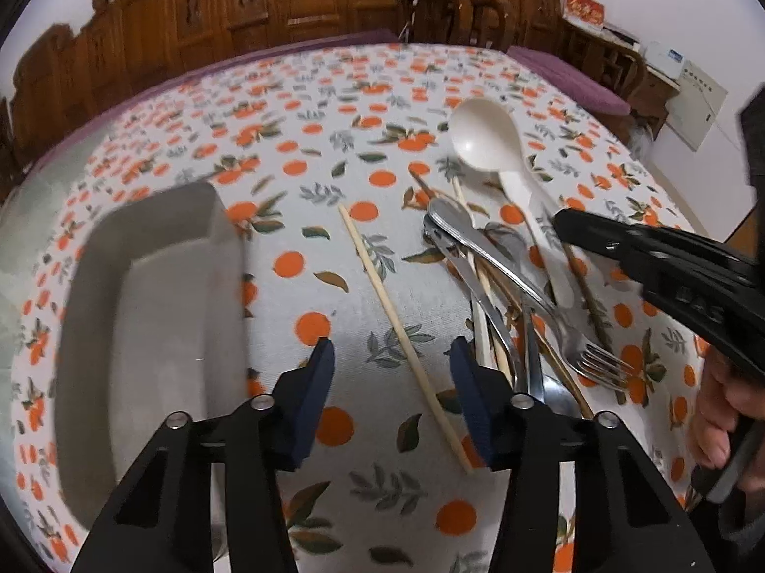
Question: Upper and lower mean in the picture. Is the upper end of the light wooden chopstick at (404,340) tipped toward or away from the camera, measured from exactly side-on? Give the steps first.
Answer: Ends: upper (341,204); lower (469,474)
Axis, lower to upper (right, down, forward): (-0.38, -0.81, 0.45)
Result: Away.

